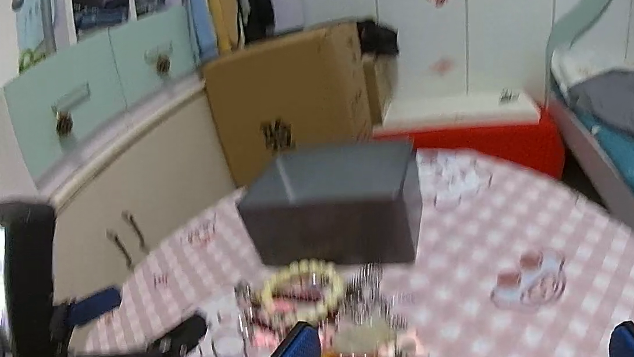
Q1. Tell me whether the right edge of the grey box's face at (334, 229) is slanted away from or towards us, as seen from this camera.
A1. Towards

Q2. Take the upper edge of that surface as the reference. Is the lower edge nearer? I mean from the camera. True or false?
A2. False

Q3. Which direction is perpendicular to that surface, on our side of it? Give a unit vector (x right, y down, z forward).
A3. [-0.31, 0.49, -0.81]

